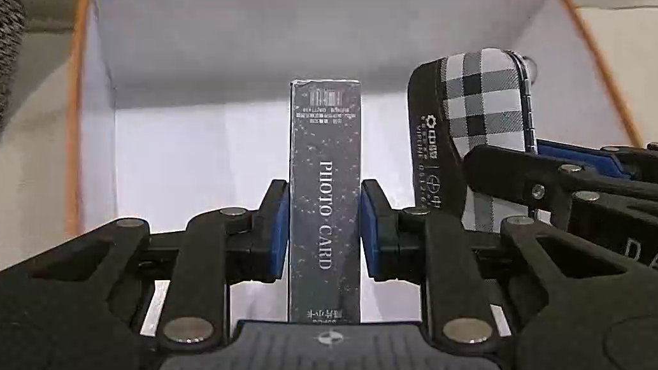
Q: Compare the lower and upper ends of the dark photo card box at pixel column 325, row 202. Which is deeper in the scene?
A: The lower end.
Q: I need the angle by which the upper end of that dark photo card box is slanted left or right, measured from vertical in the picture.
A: 0 degrees.
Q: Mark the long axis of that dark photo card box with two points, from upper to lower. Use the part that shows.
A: column 324, row 79 and column 325, row 325
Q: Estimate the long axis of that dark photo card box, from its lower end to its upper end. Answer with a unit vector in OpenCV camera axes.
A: [-0.01, -1.00, -0.10]
